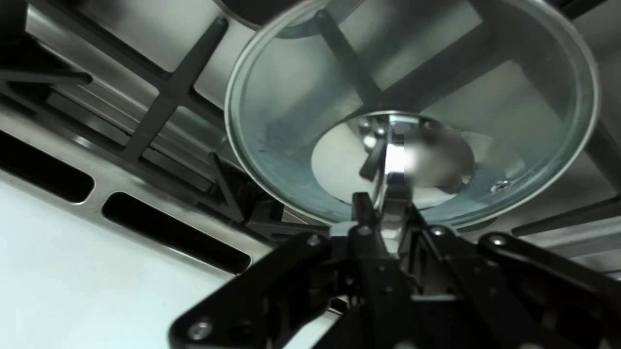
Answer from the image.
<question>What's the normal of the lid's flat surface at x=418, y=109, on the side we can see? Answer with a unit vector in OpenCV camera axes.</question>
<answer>[-0.11, 0.58, -0.81]</answer>
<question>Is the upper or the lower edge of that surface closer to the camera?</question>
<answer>Upper.</answer>
